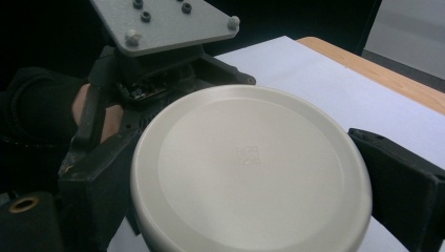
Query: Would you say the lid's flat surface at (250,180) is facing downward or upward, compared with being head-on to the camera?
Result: upward
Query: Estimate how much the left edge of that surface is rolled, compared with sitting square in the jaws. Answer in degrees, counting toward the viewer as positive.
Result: 2
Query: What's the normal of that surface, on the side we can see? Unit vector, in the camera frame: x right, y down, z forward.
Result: x=0.04, y=-0.65, z=-0.76
